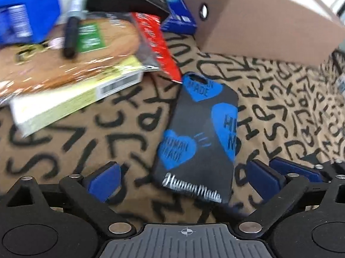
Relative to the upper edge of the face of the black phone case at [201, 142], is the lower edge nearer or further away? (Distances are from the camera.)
Nearer
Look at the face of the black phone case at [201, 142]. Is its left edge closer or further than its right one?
Closer
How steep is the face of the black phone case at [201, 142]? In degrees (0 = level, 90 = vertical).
0°
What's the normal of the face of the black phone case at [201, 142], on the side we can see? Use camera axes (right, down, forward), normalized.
[0.29, -0.53, -0.80]
